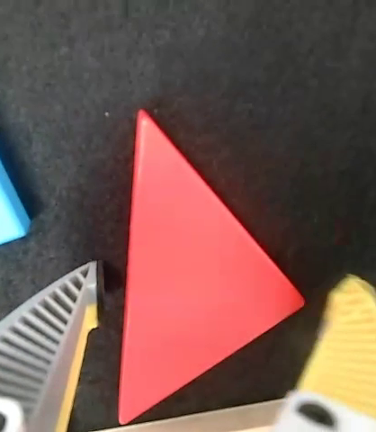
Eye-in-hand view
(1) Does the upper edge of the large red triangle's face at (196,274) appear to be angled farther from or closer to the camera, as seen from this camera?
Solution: closer
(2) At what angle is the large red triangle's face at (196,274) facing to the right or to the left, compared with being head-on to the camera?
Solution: right by 7 degrees
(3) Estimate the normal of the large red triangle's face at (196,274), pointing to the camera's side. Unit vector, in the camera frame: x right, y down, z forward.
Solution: x=0.11, y=0.17, z=-0.98
